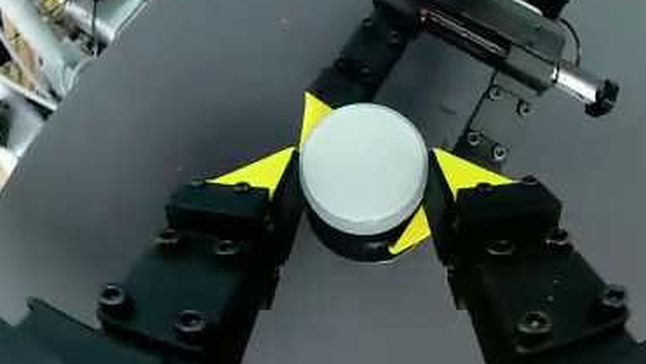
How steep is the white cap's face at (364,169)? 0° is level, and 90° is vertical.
7°
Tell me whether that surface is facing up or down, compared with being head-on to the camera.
Up
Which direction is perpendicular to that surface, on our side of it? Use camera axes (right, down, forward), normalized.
(-0.07, -0.14, -0.99)
